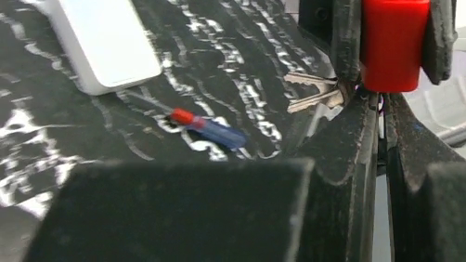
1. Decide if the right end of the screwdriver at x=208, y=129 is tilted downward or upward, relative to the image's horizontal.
down
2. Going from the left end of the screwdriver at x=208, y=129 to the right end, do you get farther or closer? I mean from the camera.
farther
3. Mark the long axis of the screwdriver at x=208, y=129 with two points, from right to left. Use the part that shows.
x=244, y=144 and x=171, y=113
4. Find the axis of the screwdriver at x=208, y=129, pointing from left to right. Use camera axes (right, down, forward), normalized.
[0.73, 0.36, 0.58]
